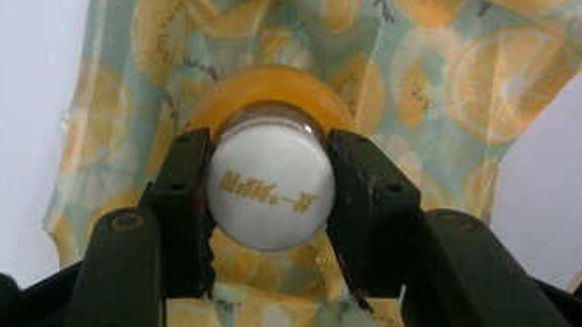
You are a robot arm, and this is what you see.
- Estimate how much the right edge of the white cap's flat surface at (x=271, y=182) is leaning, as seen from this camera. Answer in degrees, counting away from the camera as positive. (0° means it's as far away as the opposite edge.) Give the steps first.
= Normal (right, down, forward): (0.09, 0.27, -0.96)
Result: 2
